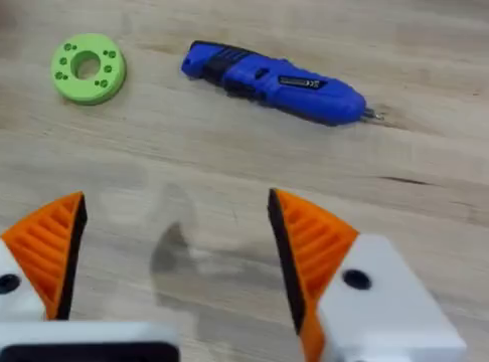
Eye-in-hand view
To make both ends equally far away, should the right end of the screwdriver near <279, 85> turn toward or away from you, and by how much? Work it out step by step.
Ends: right <381, 121>; left <186, 52>
Axis, left to right (right, down, forward): [0.92, 0.39, 0.00]
Result: turn it 1 degree away from me
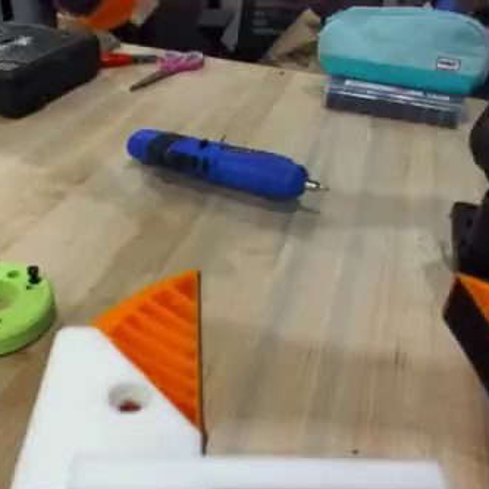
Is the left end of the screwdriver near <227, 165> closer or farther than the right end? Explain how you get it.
Ends: left <127, 141>; right <328, 189>
Axis, right to left (right, down, forward): [-0.92, -0.27, 0.29]
Result: farther
